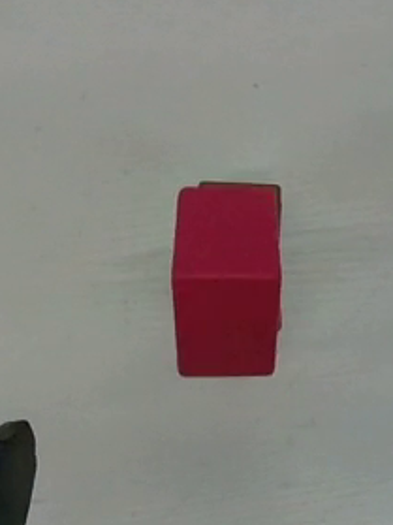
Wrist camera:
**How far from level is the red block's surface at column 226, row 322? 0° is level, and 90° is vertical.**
43°

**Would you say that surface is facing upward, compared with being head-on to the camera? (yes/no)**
No

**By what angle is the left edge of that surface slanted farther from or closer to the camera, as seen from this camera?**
1° farther

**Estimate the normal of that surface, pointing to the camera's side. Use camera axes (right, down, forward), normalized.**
x=-0.05, y=0.63, z=-0.78

